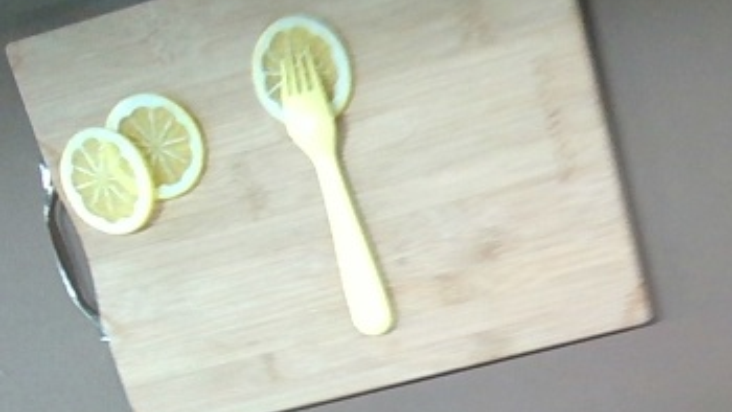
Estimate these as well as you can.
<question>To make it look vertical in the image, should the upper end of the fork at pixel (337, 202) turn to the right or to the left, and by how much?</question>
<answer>Turn it 17 degrees right</answer>
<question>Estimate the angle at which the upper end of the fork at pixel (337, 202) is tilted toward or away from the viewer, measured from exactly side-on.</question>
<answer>12 degrees away</answer>
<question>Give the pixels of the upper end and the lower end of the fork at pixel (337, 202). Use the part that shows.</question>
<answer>(292, 54) and (378, 334)</answer>
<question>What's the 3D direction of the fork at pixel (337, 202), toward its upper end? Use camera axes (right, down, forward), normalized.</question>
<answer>(-0.24, -0.95, 0.20)</answer>
